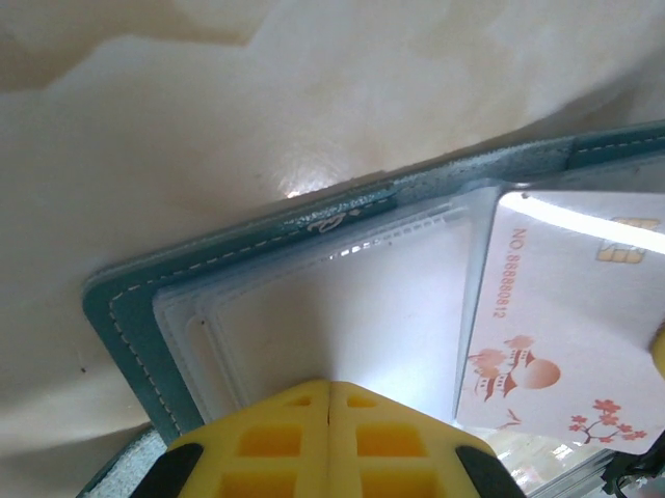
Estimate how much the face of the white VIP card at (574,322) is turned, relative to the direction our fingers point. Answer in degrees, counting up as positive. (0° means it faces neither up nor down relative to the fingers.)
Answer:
-6
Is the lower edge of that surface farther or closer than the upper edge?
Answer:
farther
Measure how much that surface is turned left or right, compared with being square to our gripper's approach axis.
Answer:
8 degrees left
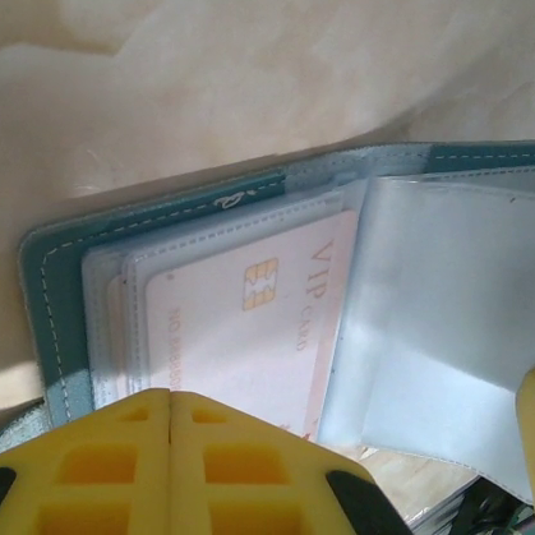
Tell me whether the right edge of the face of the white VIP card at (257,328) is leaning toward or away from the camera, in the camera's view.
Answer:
away from the camera
